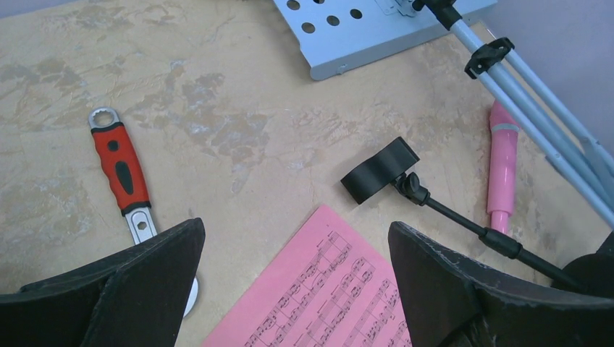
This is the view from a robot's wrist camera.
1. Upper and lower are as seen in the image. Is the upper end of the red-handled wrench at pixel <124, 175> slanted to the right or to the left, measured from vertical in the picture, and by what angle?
19° to the left.
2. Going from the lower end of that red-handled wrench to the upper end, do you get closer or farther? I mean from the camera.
Farther.
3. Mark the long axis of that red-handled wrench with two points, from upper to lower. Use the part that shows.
<101, 107> and <147, 240>
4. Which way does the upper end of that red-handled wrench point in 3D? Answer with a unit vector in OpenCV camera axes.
[-0.42, -0.88, 0.20]
